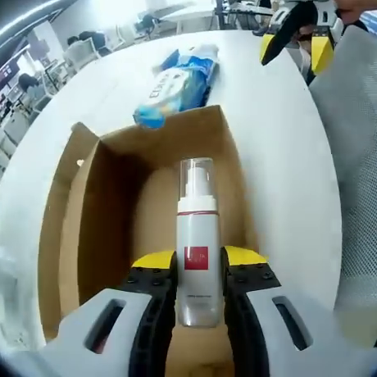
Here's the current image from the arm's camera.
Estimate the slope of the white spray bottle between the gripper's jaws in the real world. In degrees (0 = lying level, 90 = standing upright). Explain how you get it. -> Ends: lower (200, 328); upper (196, 157)
Axis, upper to lower (right, down, forward): (0.00, 0.91, -0.41)
Up: (-0.21, -0.43, -0.88)
Result: 2°
